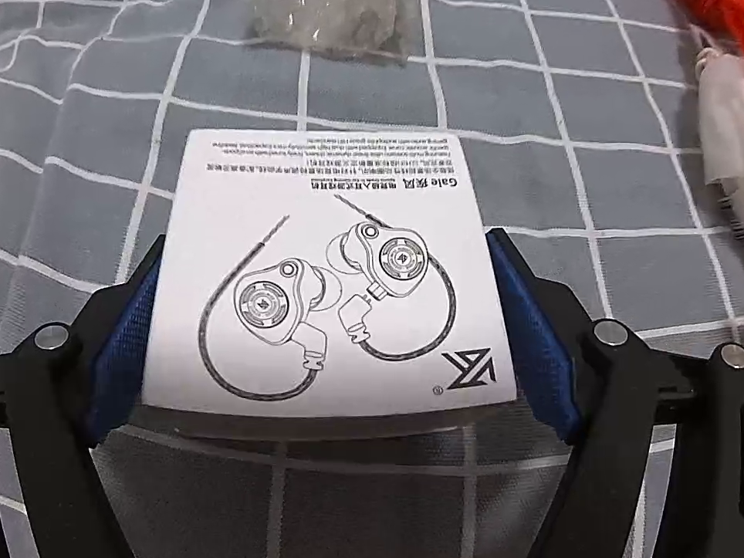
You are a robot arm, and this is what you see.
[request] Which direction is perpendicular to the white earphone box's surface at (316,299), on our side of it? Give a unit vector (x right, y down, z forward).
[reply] [0.13, -0.41, -0.90]
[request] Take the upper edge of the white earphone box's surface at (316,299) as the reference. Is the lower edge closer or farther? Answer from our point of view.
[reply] closer
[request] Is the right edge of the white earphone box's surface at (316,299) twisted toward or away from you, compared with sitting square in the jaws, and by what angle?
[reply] 3 degrees away from me
